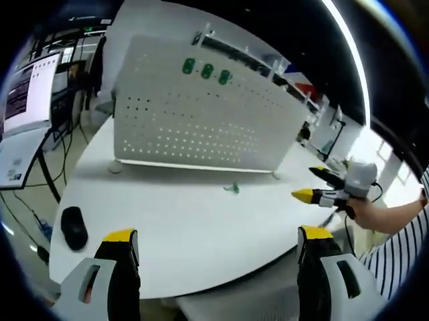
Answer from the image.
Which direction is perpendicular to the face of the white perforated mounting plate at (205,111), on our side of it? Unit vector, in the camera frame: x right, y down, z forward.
[0.33, 0.58, -0.74]
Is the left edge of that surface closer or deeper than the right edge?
Closer.
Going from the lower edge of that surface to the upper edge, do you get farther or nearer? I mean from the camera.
Nearer.
